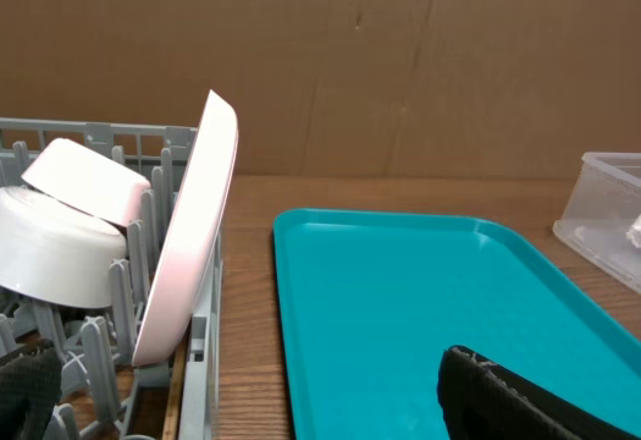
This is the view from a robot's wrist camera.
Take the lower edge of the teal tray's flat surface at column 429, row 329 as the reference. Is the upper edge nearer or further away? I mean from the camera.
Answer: further away
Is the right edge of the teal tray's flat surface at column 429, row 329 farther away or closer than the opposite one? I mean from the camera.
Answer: farther away
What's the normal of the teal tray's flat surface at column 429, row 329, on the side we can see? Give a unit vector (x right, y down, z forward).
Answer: x=0.15, y=-0.86, z=-0.48
